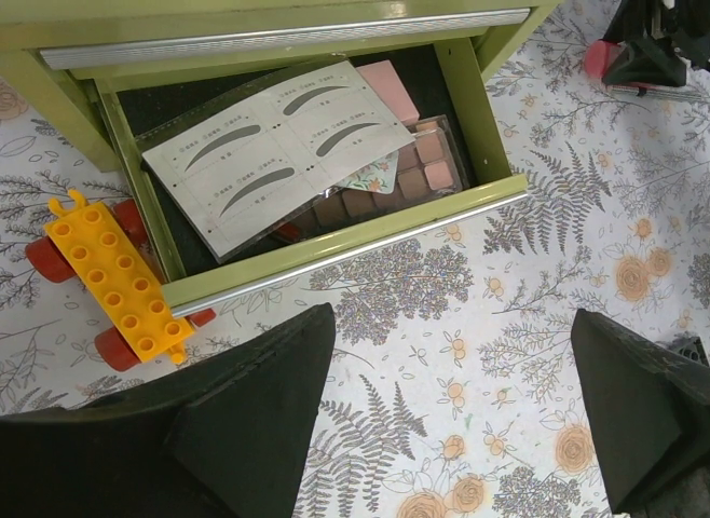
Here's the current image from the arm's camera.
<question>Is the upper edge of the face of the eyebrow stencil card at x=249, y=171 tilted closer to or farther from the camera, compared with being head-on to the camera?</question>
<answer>Farther.</answer>
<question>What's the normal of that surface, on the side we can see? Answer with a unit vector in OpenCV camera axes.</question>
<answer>(-0.01, -0.25, -0.97)</answer>
